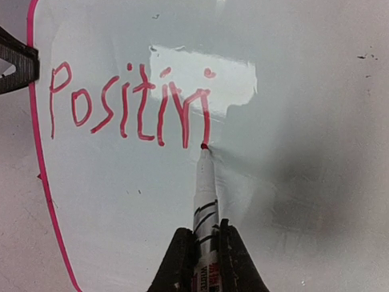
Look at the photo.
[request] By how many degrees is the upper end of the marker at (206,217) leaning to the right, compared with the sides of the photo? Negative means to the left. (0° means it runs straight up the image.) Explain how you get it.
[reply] Ends: upper (205,143); lower (207,291)
Result: -1
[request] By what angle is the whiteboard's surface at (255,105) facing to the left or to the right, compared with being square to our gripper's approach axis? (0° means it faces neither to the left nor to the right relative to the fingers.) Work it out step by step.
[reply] Normal (right, down, forward): (-0.29, 0.34, -0.89)
Fingers: (0.03, -0.58, 0.81)
Result: to the left by 15°
